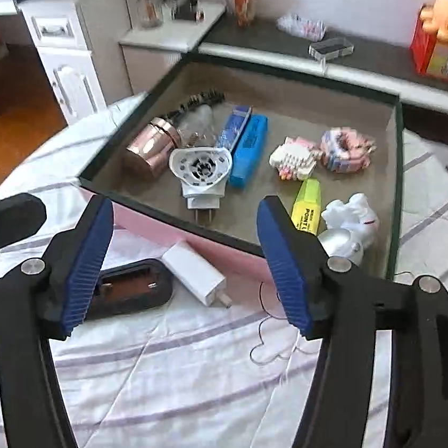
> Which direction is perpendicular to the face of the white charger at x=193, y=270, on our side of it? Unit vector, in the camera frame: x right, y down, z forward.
(-0.09, -0.37, -0.93)
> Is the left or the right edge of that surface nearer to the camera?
right
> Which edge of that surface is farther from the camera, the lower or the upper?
upper
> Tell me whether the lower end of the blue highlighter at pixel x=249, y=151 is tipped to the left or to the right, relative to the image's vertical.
left
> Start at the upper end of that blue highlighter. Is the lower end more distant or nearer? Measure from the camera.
nearer
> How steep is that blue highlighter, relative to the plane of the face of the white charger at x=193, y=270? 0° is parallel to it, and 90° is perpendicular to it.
11°
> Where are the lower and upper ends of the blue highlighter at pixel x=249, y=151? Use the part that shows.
x=235, y=187 and x=261, y=115
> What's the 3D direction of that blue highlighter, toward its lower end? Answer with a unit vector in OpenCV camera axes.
(-0.31, 0.81, -0.49)
